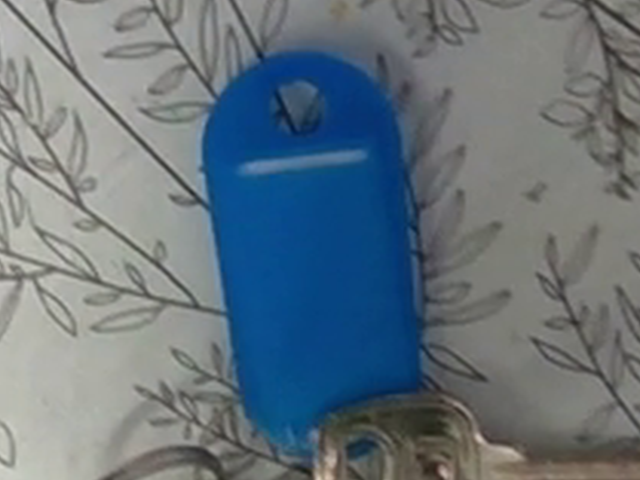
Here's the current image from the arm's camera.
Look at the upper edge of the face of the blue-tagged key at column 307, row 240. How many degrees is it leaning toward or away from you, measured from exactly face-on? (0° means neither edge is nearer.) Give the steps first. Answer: Normal (right, down, forward): x=-0.03, y=0.28, z=-0.96
Result: toward me by 17 degrees
